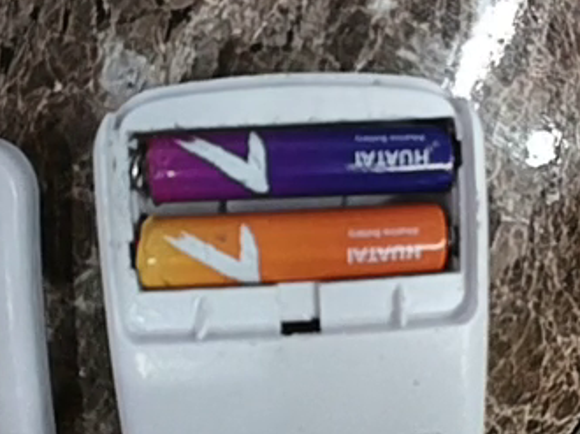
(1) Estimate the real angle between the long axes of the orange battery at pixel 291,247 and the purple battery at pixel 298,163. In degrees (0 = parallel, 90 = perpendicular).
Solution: 1°
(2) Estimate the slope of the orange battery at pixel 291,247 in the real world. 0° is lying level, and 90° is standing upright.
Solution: 6°
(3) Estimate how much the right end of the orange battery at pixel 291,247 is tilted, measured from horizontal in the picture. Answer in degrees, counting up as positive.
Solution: 4
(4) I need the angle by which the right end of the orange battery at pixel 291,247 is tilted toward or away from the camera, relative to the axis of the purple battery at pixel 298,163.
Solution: 1° toward
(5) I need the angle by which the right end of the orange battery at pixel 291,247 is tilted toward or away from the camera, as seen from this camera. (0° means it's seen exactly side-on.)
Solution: 2° away
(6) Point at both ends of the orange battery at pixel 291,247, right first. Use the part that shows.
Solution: 448,236 and 135,255
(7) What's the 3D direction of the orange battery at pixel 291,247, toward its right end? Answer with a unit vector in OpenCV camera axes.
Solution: (1.00, -0.06, 0.03)
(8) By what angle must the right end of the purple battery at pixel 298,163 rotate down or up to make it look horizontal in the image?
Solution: turn it 2° down
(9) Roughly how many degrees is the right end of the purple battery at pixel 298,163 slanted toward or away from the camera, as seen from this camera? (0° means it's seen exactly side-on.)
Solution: 4° away
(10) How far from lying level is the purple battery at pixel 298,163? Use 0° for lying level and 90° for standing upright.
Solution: 6°
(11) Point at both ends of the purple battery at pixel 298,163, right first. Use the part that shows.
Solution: 454,157 and 141,169
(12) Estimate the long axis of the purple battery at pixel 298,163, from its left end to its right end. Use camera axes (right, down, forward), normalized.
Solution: (1.00, -0.04, 0.04)
